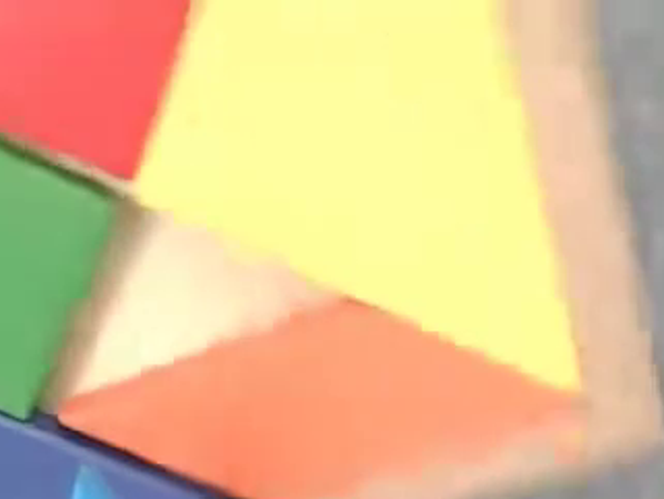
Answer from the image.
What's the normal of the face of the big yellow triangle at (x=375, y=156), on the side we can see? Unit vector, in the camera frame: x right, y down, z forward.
[0.10, 0.22, -0.97]
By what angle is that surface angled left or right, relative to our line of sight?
8° right
